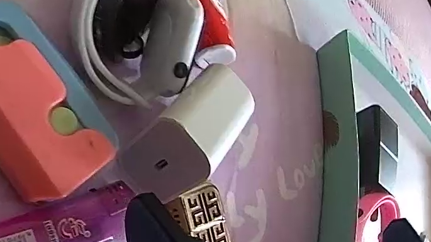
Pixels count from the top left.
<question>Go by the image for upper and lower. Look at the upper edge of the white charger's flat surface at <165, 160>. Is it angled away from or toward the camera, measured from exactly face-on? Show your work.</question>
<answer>Normal (right, down, forward): [-0.39, 0.52, -0.76]
Result: toward</answer>
